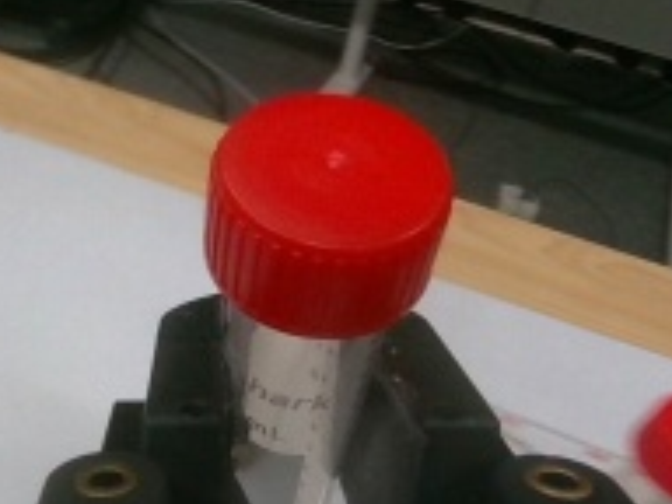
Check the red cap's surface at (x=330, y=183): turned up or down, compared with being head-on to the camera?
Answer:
Up
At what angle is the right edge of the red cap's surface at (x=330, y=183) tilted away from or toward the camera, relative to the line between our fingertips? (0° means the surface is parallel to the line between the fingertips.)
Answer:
Away by 2°
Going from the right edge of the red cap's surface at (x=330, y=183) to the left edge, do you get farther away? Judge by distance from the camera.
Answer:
No
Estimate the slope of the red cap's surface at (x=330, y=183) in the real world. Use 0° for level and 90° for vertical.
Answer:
8°
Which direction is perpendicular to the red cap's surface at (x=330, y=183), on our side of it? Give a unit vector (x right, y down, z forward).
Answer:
[0.16, -0.66, -0.74]
